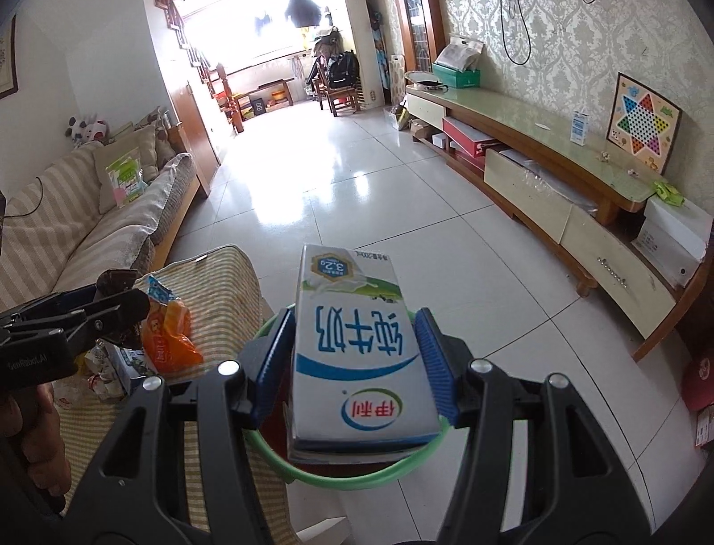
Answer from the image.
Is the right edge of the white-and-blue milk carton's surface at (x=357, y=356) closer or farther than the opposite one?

farther

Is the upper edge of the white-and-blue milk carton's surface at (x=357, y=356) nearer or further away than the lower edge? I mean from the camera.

further away

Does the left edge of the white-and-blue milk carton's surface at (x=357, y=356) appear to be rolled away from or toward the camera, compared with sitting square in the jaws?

toward the camera

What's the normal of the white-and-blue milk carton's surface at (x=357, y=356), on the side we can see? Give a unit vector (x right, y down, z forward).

[0.19, -0.76, -0.62]

